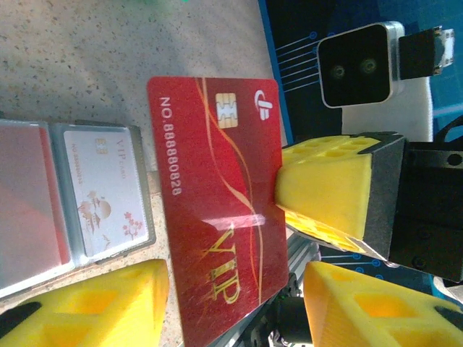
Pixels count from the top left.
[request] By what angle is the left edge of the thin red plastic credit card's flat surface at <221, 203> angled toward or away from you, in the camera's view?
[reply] 40 degrees toward.
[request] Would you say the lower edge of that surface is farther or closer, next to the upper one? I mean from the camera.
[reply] Farther.
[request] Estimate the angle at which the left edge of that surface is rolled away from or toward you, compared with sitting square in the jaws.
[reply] 42 degrees toward.
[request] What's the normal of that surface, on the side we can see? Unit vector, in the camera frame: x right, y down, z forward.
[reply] (0.66, 0.08, -0.75)
